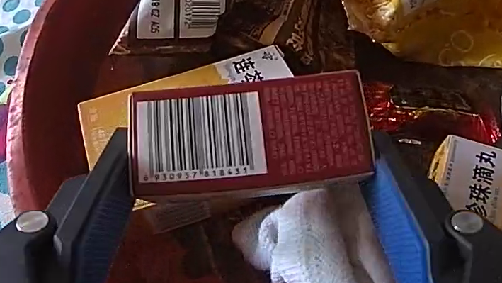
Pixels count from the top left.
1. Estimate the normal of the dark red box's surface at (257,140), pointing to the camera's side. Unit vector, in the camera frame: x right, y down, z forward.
x=0.01, y=-0.34, z=-0.94
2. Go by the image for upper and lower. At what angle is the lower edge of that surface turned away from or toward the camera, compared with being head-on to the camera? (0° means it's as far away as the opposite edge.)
20° toward
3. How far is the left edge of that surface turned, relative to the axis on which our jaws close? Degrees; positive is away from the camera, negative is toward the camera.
1
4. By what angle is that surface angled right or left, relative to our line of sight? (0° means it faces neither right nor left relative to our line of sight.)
1° right
